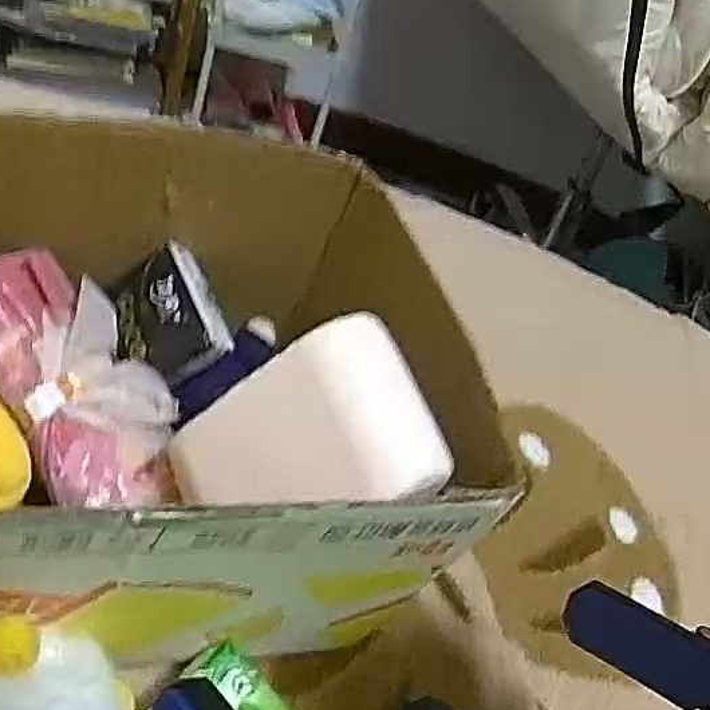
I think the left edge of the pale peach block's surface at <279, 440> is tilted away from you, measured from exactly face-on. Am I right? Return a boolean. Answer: true
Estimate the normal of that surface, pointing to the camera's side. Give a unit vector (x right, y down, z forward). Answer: (-0.41, -0.06, -0.91)
